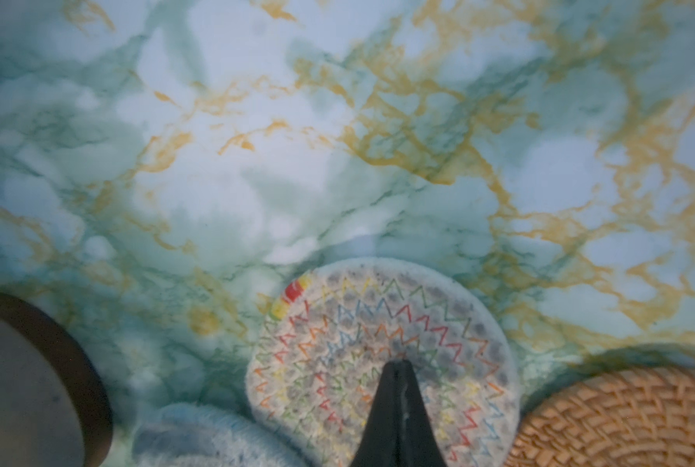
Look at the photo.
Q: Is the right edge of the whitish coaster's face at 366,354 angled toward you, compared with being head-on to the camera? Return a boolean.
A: true
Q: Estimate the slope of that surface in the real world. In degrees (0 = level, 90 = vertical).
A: 1°
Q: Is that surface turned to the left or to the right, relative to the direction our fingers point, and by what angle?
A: 9° to the left
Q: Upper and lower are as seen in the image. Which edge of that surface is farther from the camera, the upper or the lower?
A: the lower edge
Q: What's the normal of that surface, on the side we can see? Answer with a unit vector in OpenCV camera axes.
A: (-0.30, 0.23, -0.93)
